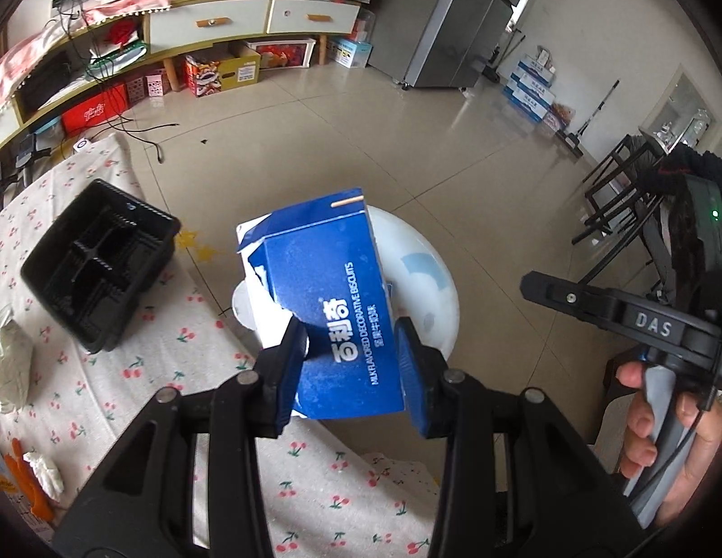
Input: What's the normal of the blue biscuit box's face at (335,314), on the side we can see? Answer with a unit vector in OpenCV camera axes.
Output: (-0.11, 0.07, -0.99)
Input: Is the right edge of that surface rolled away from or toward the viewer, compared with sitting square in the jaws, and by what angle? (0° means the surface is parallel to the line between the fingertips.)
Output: 9° toward the viewer
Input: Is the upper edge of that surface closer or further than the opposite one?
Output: closer
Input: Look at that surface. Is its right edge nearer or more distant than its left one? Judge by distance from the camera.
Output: nearer
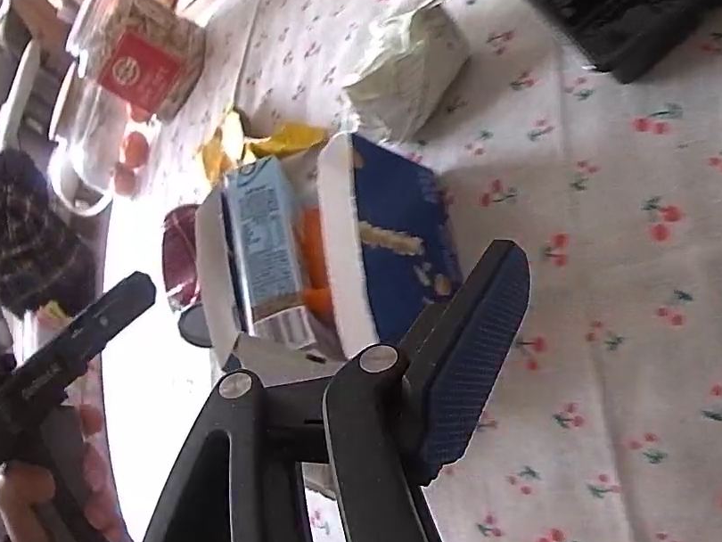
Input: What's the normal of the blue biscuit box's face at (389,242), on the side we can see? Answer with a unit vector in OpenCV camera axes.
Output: (0.62, -0.36, -0.70)
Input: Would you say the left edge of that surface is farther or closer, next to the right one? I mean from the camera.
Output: closer
